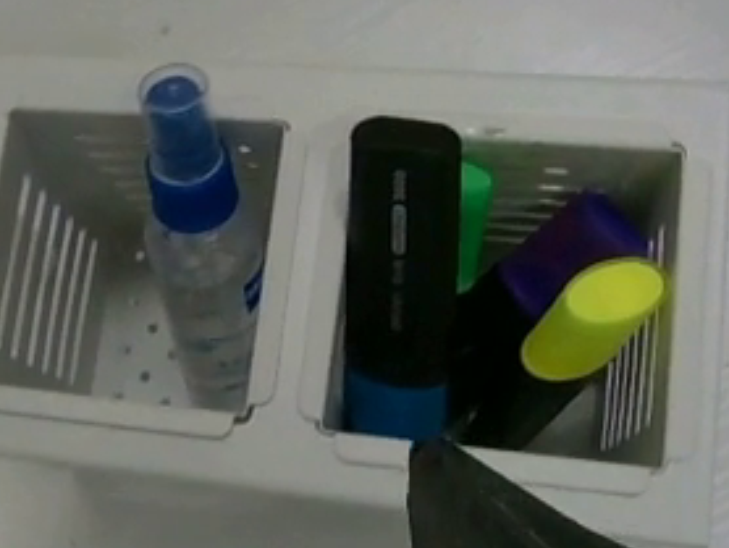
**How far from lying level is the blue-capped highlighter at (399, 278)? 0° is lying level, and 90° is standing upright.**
54°

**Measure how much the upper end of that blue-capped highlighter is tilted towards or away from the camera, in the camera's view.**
42° towards

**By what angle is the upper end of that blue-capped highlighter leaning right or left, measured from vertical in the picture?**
1° right

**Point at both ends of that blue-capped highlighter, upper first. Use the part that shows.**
(402, 116) and (395, 437)

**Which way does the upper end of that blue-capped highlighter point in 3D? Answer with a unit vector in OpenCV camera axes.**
[-0.01, -0.76, -0.65]

